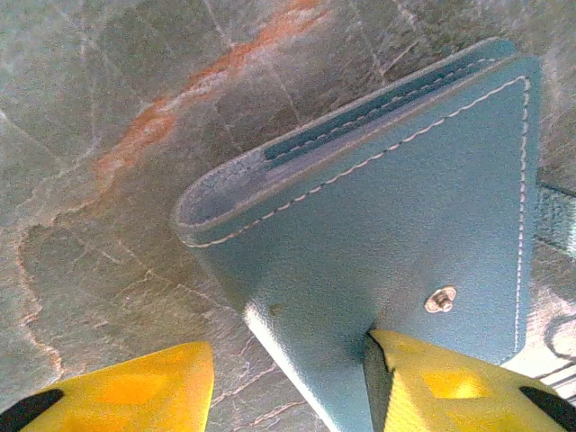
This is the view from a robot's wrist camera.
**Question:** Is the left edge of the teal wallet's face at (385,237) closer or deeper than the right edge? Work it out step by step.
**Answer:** Normal (right, down, forward): (0.29, 0.52, -0.81)
Result: closer

